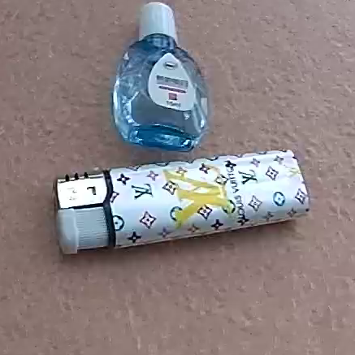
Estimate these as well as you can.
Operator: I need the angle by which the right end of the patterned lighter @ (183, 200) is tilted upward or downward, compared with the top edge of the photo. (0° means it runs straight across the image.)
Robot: 8° upward
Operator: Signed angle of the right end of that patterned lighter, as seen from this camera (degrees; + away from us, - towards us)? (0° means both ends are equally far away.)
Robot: 21
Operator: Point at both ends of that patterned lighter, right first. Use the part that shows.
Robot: (307, 181) and (56, 218)
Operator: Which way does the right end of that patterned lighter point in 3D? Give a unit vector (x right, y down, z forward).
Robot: (0.93, -0.13, 0.34)
